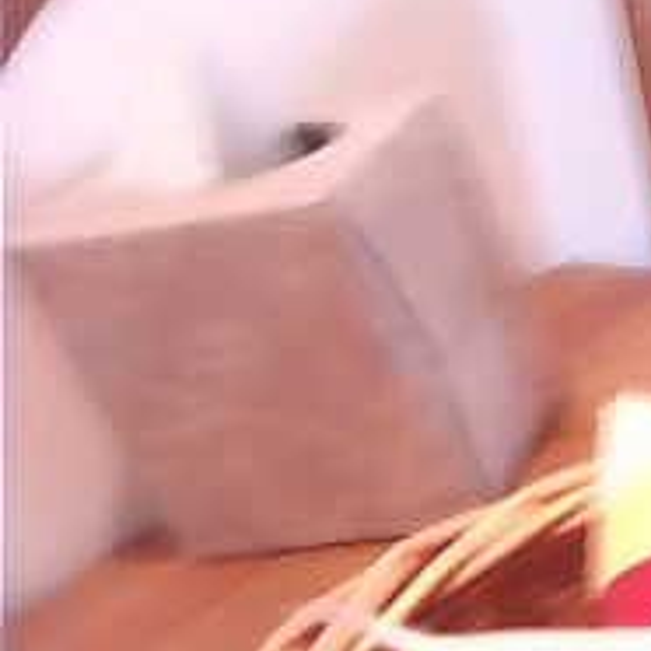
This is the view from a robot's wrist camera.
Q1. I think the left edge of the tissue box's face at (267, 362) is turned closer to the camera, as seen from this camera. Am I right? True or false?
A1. false

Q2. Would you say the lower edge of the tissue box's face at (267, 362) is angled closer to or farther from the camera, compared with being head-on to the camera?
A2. farther from the camera

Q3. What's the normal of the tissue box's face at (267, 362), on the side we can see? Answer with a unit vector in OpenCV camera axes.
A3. [-0.38, 0.48, -0.79]

